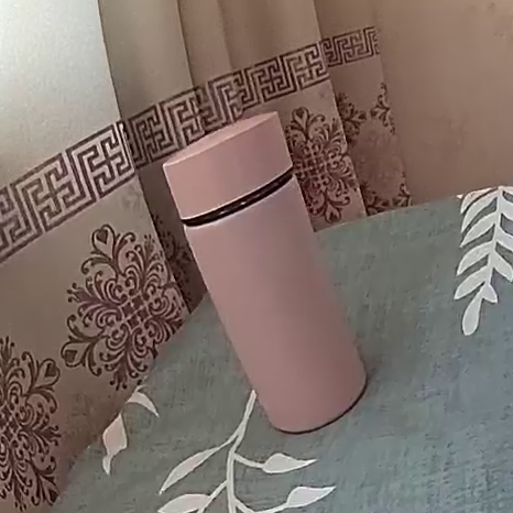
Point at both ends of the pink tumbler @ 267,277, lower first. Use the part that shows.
330,420 and 218,130

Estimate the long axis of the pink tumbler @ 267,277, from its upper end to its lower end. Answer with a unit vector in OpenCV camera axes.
(0.38, 0.88, 0.30)

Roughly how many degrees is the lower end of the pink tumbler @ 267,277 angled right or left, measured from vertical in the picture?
21° right

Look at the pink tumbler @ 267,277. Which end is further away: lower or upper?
lower

